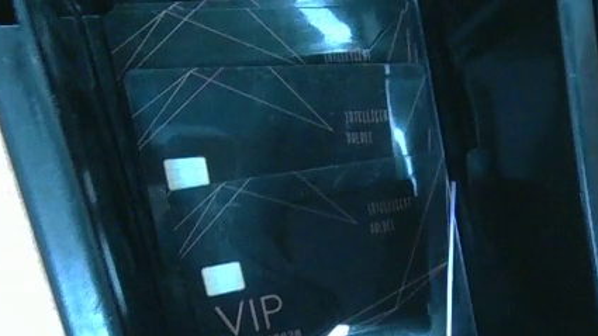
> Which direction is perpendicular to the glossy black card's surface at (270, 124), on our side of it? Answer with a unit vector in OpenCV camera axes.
(0.17, -0.14, -0.98)
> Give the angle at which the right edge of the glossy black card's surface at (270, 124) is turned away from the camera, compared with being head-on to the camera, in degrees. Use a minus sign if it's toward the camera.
8
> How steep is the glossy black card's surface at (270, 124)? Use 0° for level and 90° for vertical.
2 deg
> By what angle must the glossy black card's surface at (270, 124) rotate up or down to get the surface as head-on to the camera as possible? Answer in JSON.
{"turn": "down", "degrees": 12}
